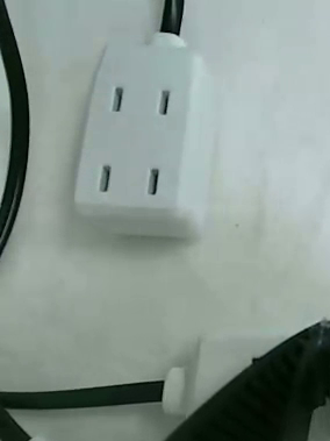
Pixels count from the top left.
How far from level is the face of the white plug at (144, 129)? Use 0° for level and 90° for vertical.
2°
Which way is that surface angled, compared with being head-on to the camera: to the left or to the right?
to the left
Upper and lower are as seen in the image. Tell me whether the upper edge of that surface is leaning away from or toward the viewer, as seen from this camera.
away from the viewer
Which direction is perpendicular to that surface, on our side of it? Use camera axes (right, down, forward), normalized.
[-0.34, -0.26, -0.90]
